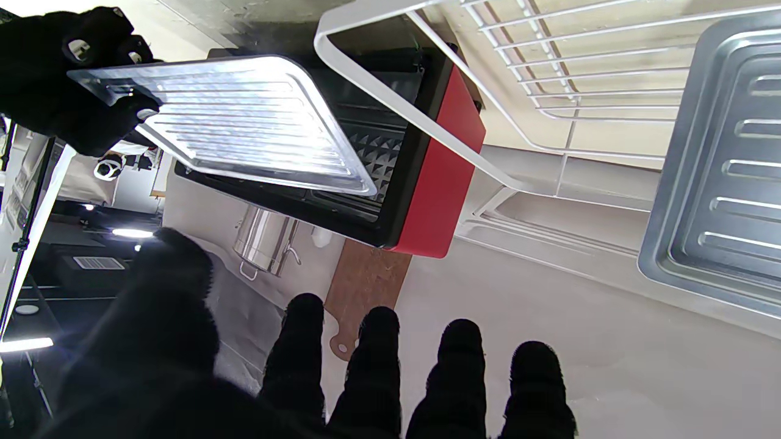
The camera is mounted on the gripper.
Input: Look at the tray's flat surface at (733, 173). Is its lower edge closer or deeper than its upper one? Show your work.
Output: Normal (right, down, forward): x=-0.70, y=0.26, z=-0.66
Result: deeper
